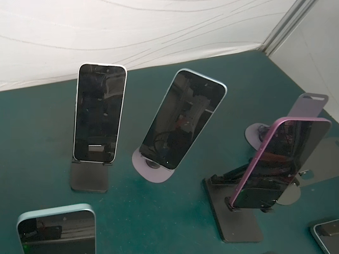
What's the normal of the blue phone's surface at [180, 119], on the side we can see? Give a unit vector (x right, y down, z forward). x=-0.08, y=0.34, z=-0.94
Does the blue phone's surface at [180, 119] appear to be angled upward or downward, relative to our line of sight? Down
